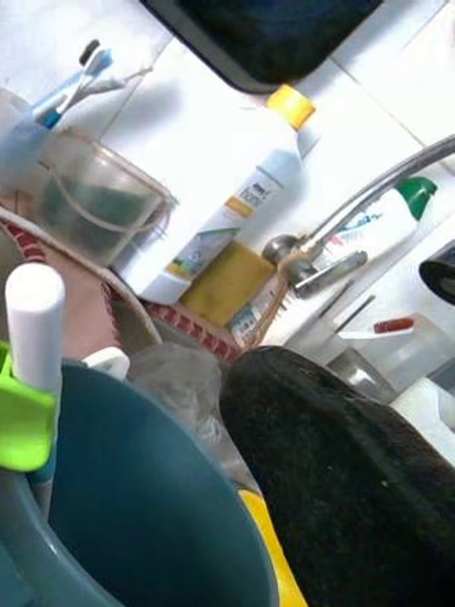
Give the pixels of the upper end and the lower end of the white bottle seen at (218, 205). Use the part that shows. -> (310, 101) and (138, 295)
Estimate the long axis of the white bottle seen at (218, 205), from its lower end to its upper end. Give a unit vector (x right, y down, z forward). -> x=0.67, y=-0.73, z=-0.15
